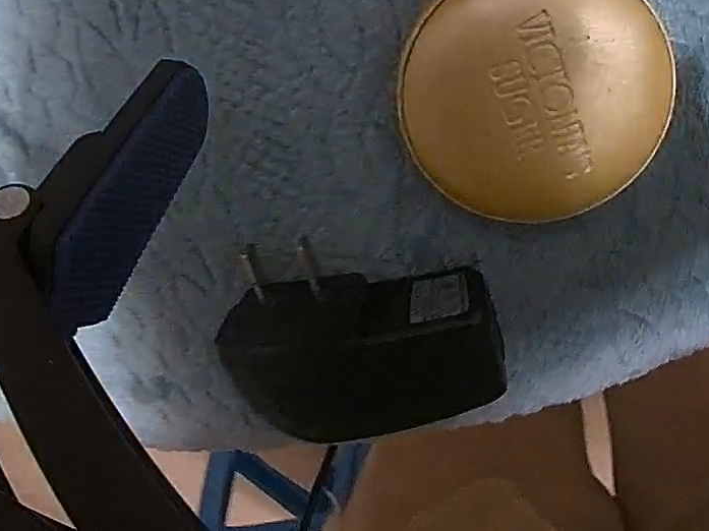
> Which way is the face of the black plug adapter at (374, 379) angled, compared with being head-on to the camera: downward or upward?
down
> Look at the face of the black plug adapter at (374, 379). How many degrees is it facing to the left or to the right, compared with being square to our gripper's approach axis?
right by 7°
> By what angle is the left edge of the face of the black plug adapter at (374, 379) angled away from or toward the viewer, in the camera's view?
0°
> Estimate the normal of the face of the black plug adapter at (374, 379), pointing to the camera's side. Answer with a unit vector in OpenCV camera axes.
[-0.04, 0.49, -0.87]
